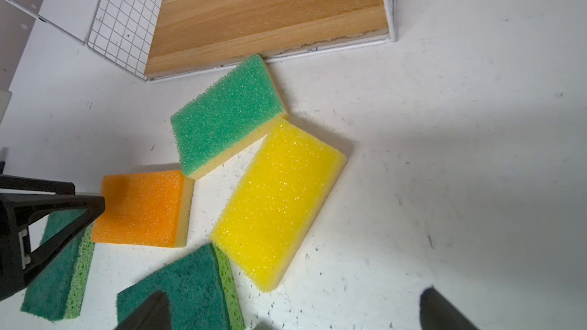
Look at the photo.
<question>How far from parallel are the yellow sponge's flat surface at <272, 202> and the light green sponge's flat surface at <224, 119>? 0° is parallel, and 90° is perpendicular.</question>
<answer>1°.</answer>
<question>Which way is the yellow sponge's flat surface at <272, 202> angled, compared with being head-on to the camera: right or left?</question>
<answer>Left.</answer>
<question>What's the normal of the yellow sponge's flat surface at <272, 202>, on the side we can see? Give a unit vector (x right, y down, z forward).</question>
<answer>[-0.39, -0.22, -0.89]</answer>
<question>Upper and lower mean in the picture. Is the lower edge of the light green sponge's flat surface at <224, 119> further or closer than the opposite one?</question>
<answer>Closer.</answer>
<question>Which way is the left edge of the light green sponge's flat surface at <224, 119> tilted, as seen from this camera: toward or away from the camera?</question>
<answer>Away.</answer>
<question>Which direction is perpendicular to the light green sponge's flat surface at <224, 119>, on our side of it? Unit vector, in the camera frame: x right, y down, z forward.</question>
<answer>[-0.40, -0.22, -0.89]</answer>
